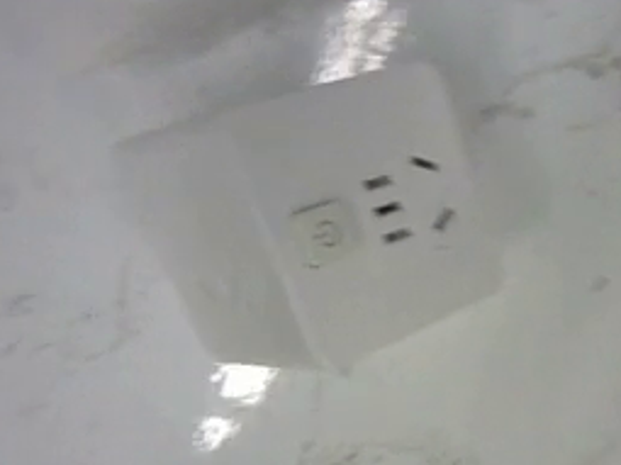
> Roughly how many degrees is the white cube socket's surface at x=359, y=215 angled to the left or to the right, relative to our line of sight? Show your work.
Normal (right, down, forward): x=0.44, y=-0.09, z=-0.89
Result: to the right by 29°
